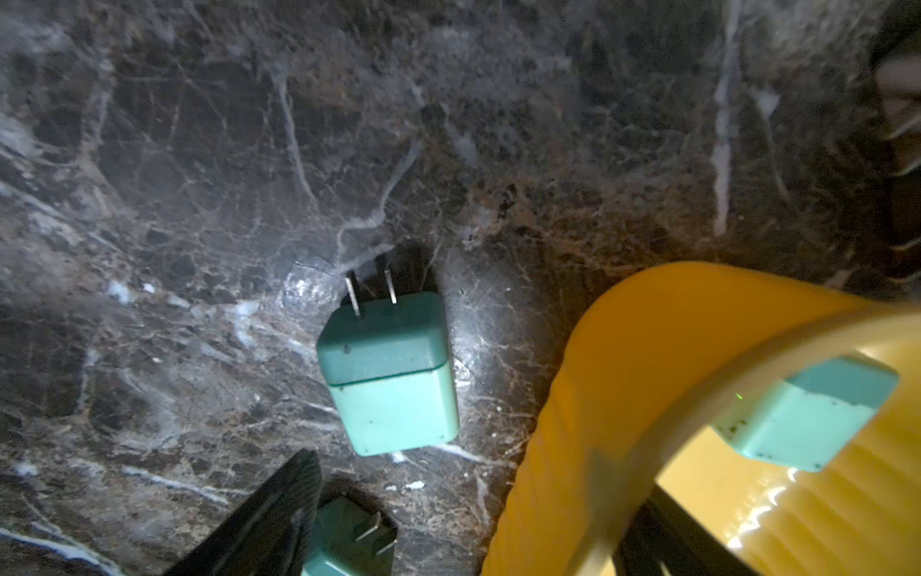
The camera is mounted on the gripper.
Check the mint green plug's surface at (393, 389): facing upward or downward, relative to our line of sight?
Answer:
Down
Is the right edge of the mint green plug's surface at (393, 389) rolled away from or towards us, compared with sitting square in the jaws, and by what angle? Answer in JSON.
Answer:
{"direction": "away", "degrees": 2}
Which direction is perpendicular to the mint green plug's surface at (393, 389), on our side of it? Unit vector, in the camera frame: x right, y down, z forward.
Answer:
[0.04, 0.43, -0.90]
